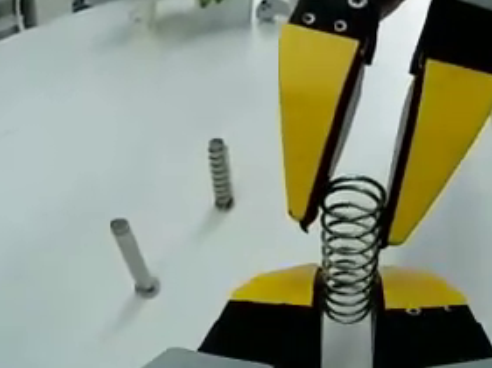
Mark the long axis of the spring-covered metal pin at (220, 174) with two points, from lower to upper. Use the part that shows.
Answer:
(225, 209) and (216, 138)
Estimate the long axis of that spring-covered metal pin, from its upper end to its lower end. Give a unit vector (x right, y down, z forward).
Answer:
[0.07, 0.81, 0.58]
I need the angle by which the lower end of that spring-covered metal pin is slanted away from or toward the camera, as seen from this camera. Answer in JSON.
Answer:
{"direction": "away", "degrees": 34}
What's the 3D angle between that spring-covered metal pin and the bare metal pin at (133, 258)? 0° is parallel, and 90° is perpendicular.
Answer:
2°
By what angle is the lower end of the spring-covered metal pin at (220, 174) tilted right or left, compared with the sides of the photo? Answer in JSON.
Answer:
{"direction": "right", "degrees": 8}
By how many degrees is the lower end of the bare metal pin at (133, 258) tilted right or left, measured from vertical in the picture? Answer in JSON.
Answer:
{"direction": "right", "degrees": 24}
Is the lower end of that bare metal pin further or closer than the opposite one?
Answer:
further
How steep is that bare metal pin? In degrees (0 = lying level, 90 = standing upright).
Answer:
89°
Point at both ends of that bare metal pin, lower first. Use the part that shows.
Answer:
(152, 297) and (116, 218)
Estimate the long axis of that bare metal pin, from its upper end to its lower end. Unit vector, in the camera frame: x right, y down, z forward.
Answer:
[0.08, 0.79, 0.61]
